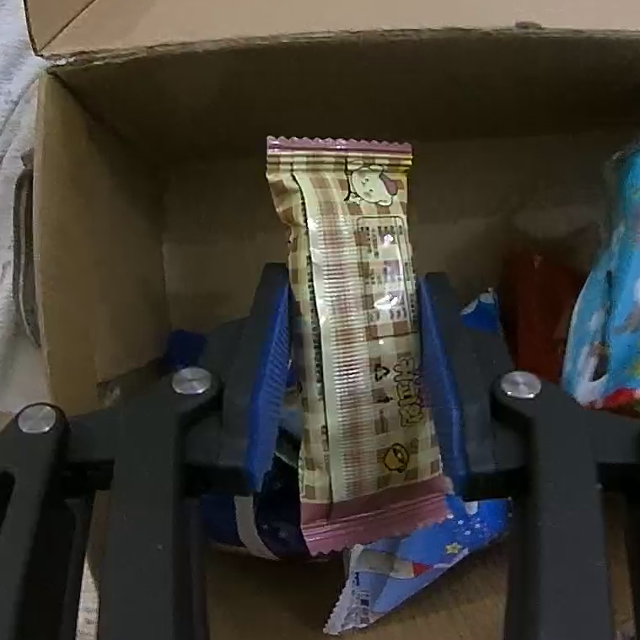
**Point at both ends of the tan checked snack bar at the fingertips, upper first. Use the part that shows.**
column 341, row 130 and column 376, row 549

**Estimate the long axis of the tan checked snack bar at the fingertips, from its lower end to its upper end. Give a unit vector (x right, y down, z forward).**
[-0.07, -1.00, -0.04]

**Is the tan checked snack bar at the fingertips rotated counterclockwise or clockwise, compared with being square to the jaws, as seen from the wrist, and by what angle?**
6° counterclockwise

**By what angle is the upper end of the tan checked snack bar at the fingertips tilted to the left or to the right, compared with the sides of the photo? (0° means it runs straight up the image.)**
5° to the left

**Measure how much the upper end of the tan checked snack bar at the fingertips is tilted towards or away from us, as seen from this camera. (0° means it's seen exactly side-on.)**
6° towards us

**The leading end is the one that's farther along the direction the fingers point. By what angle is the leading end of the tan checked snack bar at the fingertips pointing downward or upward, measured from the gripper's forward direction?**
59° upward

